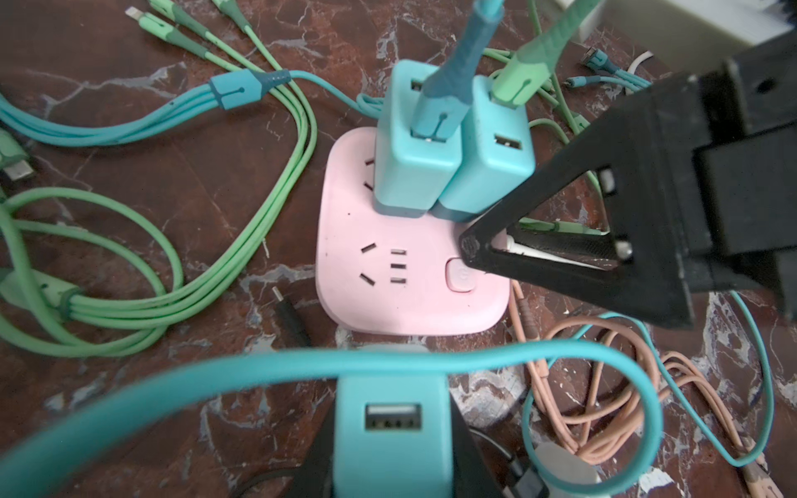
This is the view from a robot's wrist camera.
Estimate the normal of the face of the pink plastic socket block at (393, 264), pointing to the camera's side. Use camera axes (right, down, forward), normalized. (0.28, -0.27, -0.92)
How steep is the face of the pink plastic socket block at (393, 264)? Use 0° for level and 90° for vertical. 0°
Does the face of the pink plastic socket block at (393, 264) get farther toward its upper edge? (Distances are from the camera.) yes
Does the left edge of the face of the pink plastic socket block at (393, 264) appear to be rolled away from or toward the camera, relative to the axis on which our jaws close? toward
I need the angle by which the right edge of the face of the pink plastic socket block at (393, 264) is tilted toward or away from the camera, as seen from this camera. 15° away
